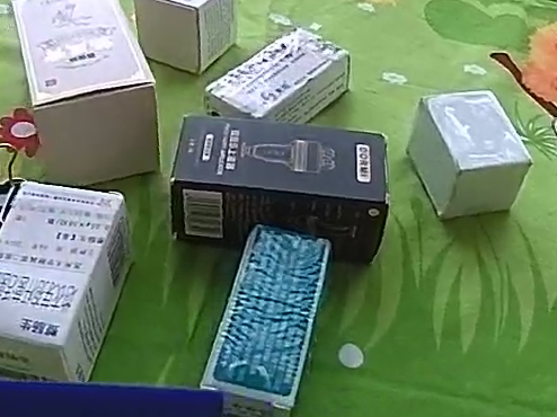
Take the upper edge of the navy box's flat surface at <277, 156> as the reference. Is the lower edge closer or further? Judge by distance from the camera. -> Closer.
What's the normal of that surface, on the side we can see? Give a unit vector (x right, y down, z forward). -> (0.06, -0.64, -0.76)
